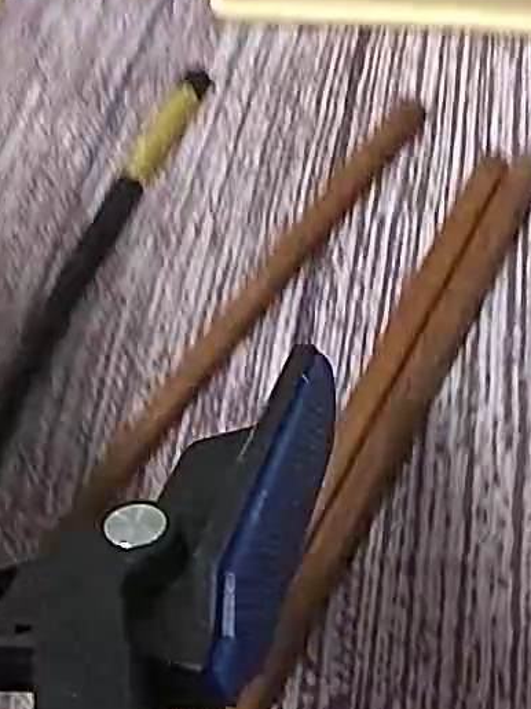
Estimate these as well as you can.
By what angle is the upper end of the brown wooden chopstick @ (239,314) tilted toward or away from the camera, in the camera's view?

12 degrees away.

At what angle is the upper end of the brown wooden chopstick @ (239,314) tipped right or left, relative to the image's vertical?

39 degrees right.

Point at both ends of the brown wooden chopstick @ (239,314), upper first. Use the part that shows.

(418,102) and (68,528)

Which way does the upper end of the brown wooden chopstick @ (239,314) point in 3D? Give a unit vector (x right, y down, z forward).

[0.62, -0.77, 0.16]

